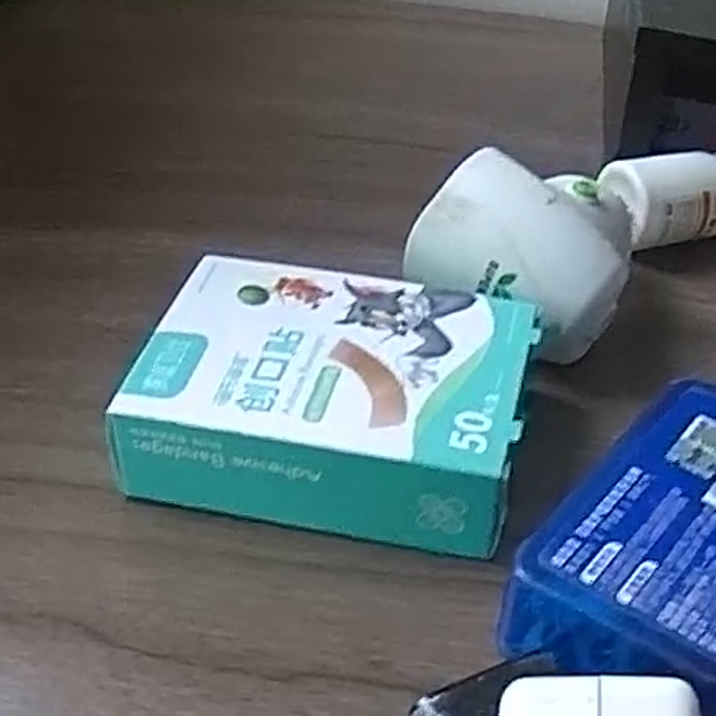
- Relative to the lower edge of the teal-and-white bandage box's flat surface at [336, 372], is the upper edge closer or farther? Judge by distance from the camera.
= farther
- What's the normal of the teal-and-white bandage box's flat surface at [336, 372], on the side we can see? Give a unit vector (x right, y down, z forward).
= [0.01, -0.77, -0.64]
